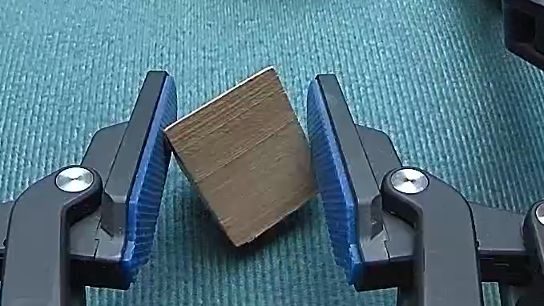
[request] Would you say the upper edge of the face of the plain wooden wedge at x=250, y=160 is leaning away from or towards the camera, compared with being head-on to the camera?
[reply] Towards the camera
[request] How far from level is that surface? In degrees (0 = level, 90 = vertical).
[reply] 41 deg
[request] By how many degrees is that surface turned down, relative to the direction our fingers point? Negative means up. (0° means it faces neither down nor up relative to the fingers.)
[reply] -20
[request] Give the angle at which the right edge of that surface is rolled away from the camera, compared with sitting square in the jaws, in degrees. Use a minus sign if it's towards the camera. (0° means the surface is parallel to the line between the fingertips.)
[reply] 18
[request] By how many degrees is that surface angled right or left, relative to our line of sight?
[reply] Right by 21 deg
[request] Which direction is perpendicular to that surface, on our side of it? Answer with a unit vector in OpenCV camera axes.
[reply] [0.39, 0.30, -0.87]
